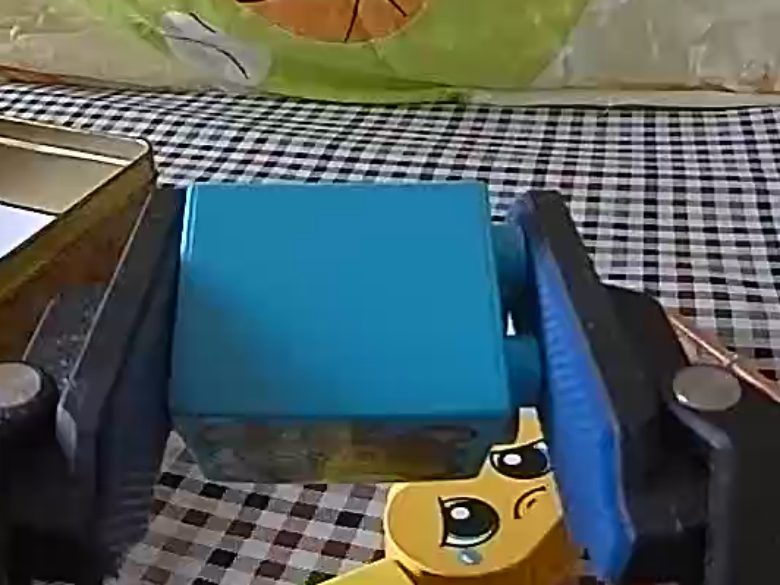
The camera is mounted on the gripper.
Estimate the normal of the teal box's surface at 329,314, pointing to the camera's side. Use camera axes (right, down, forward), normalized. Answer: [0.03, -0.45, -0.89]
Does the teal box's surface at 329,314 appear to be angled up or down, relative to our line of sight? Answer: up
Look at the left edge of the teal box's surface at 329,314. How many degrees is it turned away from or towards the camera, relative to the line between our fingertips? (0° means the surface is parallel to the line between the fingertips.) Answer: away from the camera by 1°
